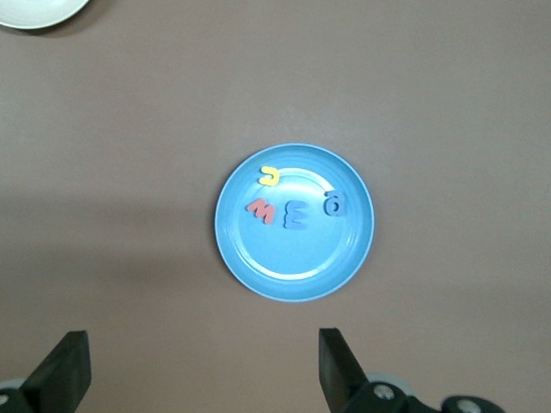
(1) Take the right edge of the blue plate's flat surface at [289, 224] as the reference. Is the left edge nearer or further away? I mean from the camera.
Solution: nearer
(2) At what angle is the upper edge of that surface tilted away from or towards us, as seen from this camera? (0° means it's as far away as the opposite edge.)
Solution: towards by 7°
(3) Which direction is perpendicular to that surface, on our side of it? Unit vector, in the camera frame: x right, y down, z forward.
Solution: x=0.12, y=0.08, z=-0.99
